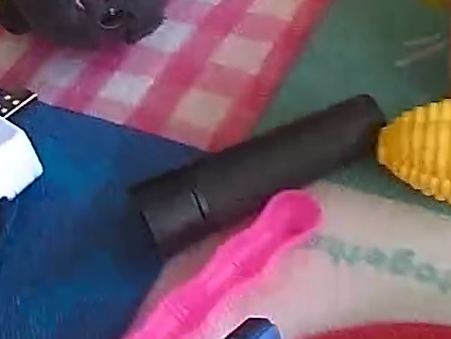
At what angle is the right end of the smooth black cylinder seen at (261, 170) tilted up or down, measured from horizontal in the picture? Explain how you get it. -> Ends: right (384, 112); left (139, 228)
Result: 25 degrees up.
